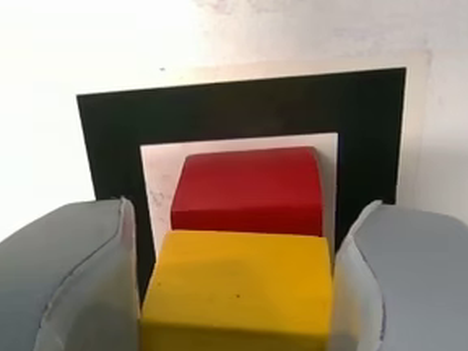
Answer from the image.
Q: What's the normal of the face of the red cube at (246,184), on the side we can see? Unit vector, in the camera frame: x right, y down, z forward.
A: x=-0.10, y=-0.89, z=-0.45
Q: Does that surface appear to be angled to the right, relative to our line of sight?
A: nope
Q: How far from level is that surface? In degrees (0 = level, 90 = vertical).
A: 88 degrees
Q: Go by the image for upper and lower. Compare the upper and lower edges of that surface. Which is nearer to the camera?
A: lower
